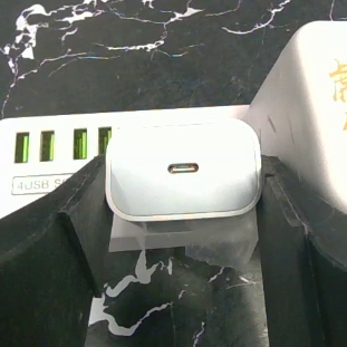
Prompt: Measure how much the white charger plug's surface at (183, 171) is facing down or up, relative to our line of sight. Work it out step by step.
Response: Normal (right, down, forward): x=-0.03, y=-0.23, z=-0.97
Result: Up by 13°

